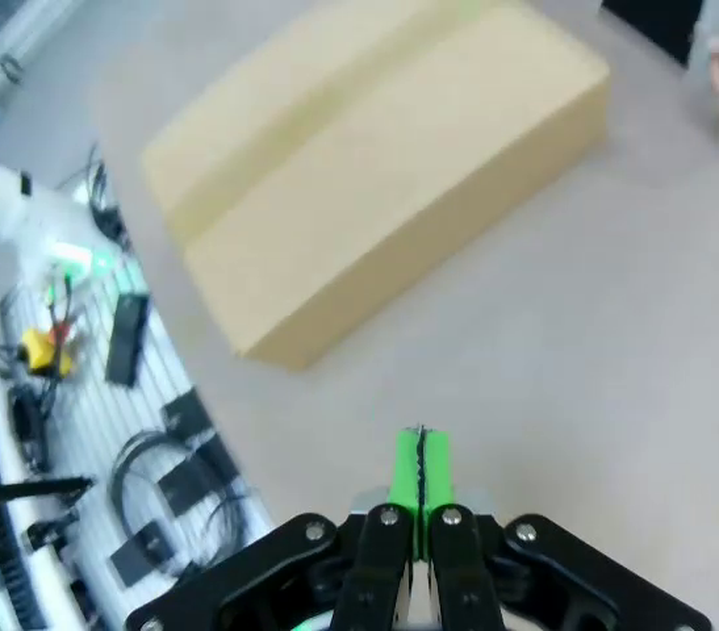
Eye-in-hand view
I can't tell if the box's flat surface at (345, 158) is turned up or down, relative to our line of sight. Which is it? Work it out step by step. Normal (right, down, forward): [-0.33, -0.21, -0.92]
Result: up
